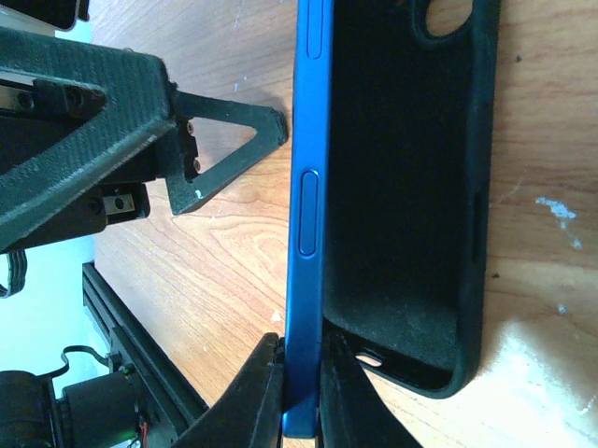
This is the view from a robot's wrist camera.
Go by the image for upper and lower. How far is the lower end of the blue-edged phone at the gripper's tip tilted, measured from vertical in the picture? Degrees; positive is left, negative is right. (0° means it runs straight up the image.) 2
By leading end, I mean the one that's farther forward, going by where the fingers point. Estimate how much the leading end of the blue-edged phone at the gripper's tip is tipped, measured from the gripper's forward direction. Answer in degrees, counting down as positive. -59
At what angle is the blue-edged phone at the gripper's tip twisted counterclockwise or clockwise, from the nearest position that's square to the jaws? 3 degrees clockwise
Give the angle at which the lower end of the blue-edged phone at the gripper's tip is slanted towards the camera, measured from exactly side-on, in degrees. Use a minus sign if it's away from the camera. 5
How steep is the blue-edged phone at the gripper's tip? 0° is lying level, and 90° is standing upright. 7 degrees
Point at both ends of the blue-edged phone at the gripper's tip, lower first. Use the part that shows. 301,437 and 315,0
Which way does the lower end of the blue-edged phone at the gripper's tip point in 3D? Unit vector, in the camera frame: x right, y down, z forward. x=-0.03, y=1.00, z=-0.05
